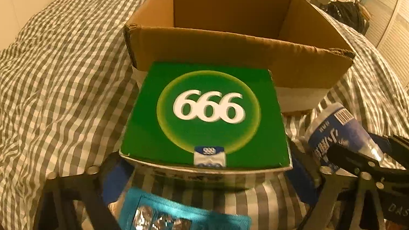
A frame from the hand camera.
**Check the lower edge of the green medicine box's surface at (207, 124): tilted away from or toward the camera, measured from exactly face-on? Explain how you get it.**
Normal (right, down, forward): [0.01, -0.53, -0.85]
Result: toward the camera

